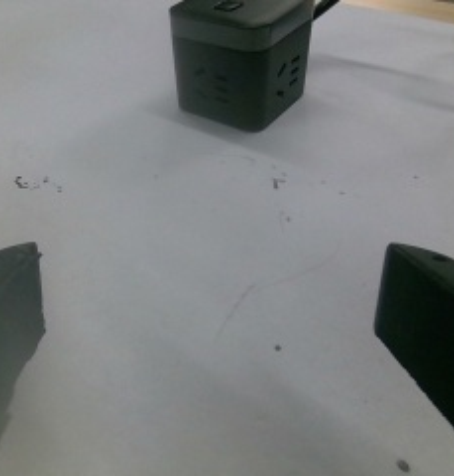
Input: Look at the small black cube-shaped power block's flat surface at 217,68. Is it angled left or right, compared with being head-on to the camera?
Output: Left.
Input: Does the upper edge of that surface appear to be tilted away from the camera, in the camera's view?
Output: No.
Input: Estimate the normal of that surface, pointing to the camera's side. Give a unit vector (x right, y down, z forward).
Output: x=-0.56, y=0.60, z=-0.57
